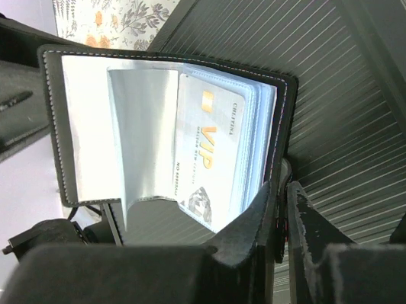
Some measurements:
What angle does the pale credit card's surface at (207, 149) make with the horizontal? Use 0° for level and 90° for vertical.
5 deg.

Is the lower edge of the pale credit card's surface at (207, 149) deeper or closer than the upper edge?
Deeper.

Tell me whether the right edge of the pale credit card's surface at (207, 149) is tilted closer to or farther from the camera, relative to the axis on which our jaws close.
Closer.

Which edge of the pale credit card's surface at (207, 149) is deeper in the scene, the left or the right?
Left.

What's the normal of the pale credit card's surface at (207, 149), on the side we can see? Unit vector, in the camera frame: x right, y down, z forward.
(-0.75, 0.22, -0.62)

